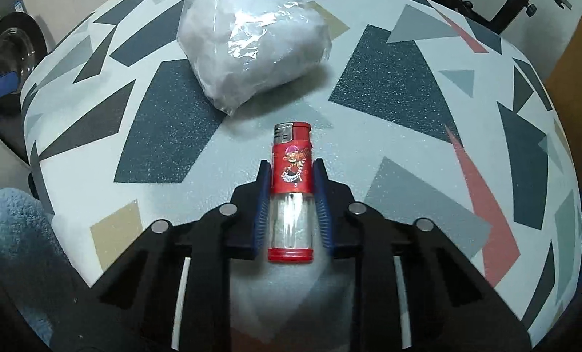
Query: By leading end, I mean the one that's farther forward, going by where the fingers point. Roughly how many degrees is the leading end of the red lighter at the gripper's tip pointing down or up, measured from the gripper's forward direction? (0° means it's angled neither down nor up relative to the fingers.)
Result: 43 degrees up.
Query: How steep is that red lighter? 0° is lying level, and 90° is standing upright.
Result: 5 degrees.
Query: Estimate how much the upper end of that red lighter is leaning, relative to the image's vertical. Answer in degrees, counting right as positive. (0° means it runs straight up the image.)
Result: 2
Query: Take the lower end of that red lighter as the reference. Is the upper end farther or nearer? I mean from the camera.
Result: Farther.
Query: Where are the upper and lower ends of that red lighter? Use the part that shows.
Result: (294, 122) and (289, 262)
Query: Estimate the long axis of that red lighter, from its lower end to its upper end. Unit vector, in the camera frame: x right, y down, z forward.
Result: (0.04, -0.96, 0.27)
